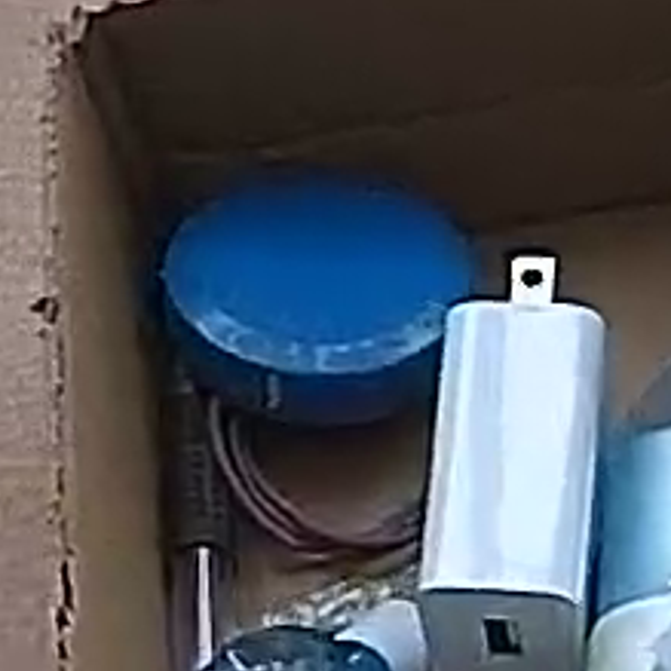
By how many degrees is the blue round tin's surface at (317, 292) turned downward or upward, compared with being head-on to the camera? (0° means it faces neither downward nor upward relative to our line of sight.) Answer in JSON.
{"direction": "up", "degrees": 42}

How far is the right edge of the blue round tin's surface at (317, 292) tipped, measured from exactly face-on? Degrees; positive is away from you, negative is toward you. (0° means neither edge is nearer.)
6

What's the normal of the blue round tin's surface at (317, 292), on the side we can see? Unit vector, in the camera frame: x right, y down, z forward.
x=0.09, y=-0.65, z=-0.75

